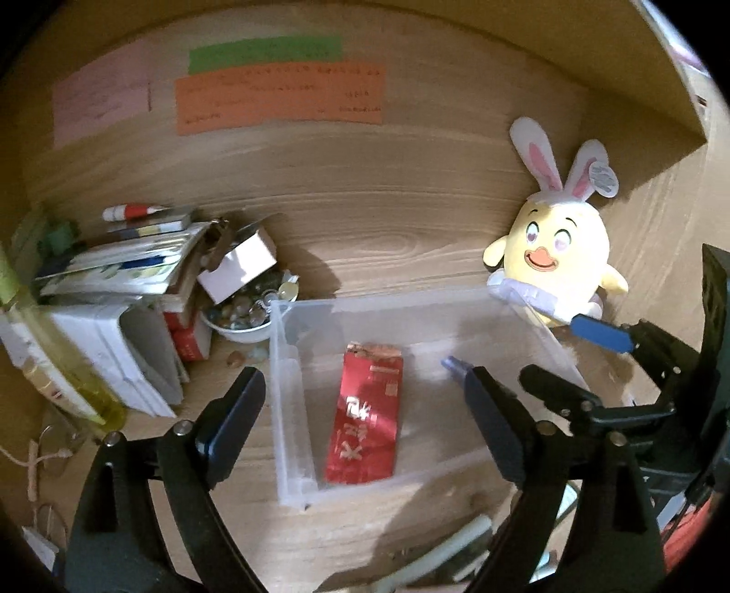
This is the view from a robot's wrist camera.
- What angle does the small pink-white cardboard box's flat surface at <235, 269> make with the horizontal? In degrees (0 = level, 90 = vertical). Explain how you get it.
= Normal (right, down, forward): (0.33, 0.40, -0.86)
Up: (0.08, -0.74, -0.66)
Result: 73 deg
